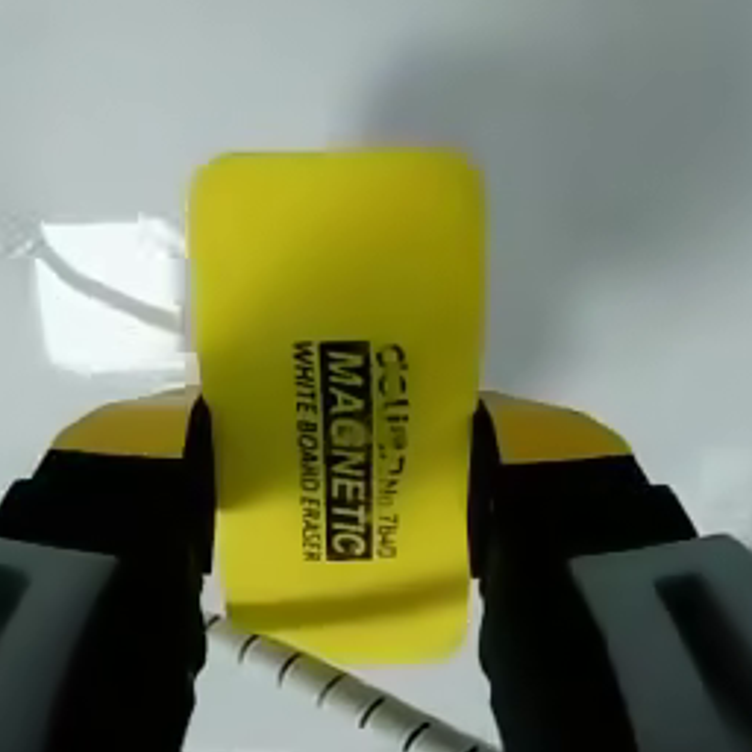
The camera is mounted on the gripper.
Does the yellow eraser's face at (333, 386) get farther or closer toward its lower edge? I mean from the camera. farther
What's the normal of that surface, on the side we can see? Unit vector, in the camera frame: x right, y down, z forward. x=0.01, y=0.34, z=-0.94
